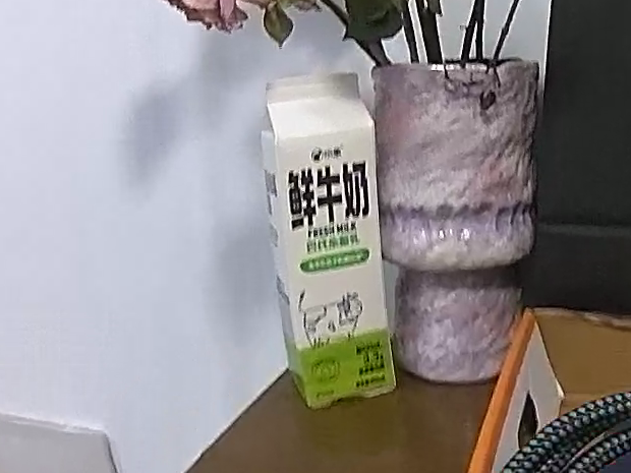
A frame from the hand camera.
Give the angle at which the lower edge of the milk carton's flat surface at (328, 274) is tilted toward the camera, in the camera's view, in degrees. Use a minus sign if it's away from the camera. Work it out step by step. Normal (right, down, forward): x=0.20, y=0.19, z=-0.96
Result: -14
